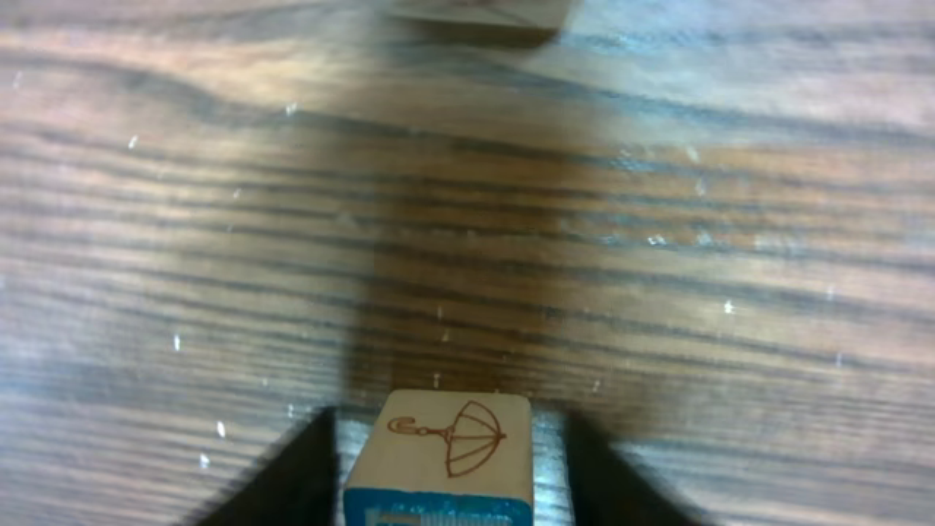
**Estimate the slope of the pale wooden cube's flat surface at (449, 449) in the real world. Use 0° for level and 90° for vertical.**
90 degrees

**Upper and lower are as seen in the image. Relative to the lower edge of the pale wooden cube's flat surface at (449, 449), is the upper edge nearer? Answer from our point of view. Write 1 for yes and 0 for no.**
0

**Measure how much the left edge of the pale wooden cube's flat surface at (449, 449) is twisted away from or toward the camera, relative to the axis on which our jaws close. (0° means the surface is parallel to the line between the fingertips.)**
0 degrees

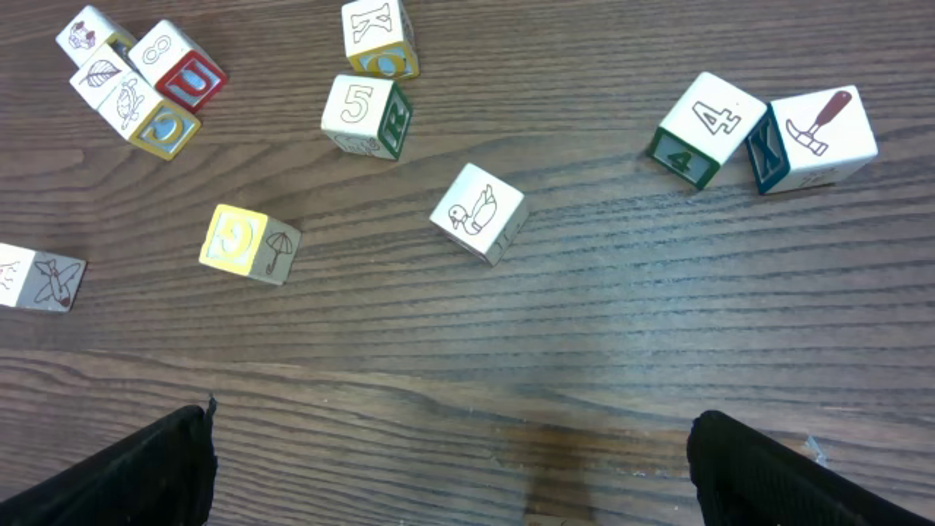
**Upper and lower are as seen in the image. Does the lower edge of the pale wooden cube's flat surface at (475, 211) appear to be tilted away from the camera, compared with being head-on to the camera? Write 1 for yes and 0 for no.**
0

